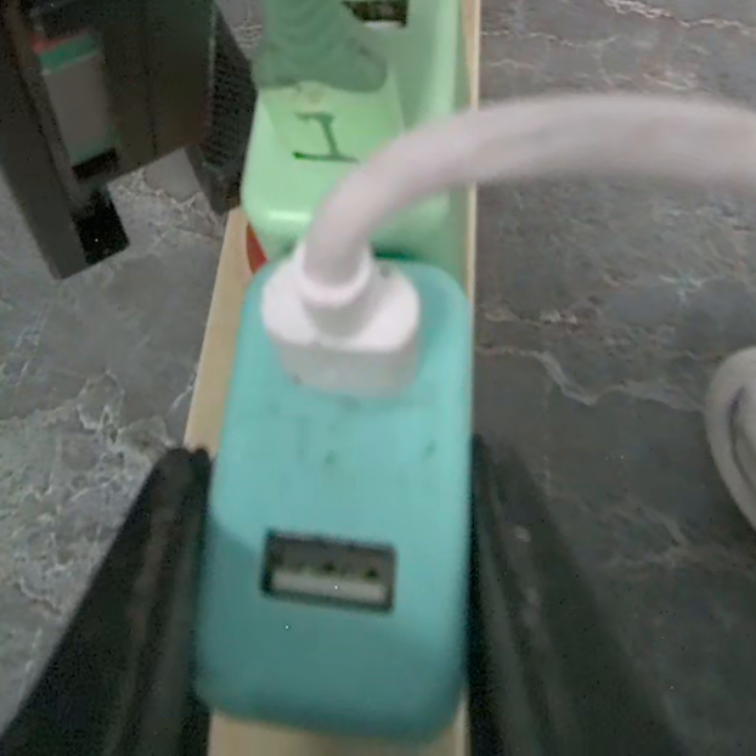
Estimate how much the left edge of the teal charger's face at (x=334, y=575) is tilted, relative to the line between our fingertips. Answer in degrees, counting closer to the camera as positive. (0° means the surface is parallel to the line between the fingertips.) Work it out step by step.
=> Normal (right, down, forward): (-0.05, -0.01, -1.00)
Line between the fingertips: (1.00, 0.00, 0.05)
Result: -6
